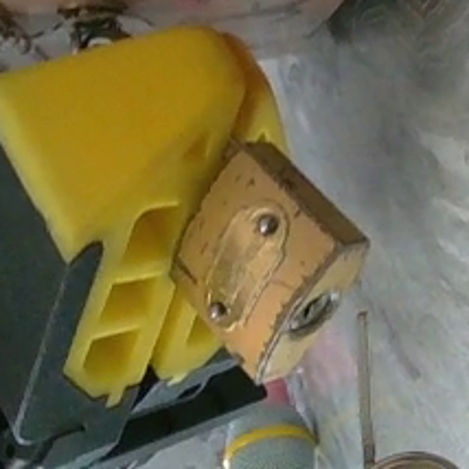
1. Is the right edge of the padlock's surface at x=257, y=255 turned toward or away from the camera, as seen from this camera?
toward
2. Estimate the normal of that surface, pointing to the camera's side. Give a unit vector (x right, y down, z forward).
x=-0.52, y=0.03, z=-0.85
